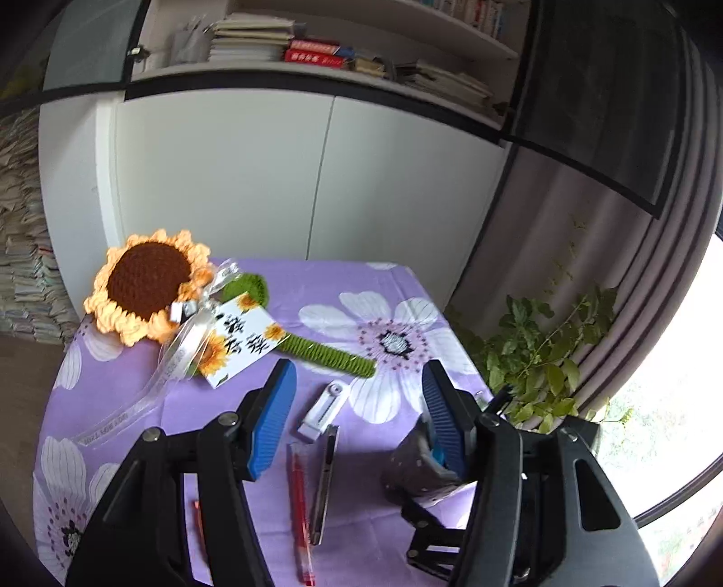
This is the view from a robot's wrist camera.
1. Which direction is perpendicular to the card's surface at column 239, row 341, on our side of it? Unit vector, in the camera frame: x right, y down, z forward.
x=0.27, y=-0.69, z=-0.67
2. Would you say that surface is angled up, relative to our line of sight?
Yes.
